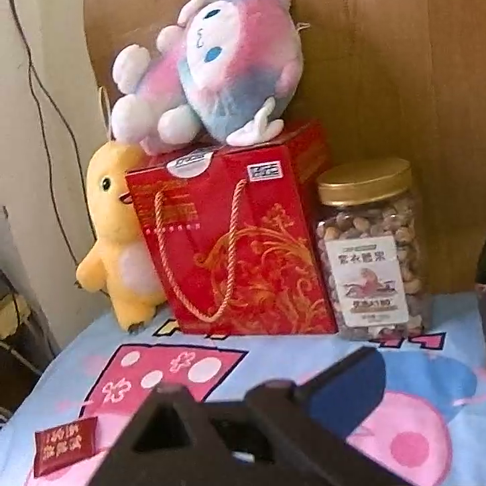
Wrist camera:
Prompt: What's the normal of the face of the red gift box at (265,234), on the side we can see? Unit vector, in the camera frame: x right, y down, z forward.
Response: (-0.44, 0.46, -0.78)

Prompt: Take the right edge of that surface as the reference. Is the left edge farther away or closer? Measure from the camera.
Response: Farther away.

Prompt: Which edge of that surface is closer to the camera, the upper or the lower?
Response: The upper edge.

